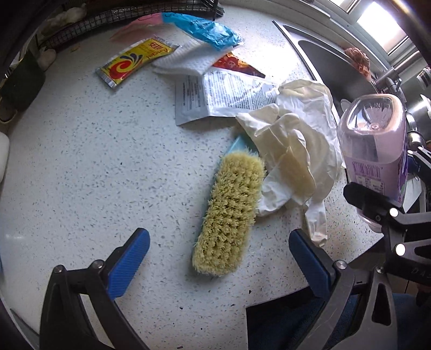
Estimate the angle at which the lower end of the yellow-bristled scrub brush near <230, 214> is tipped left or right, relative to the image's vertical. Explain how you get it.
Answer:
Ends: lower <213, 276>; upper <245, 150>
Result: Left by 14 degrees
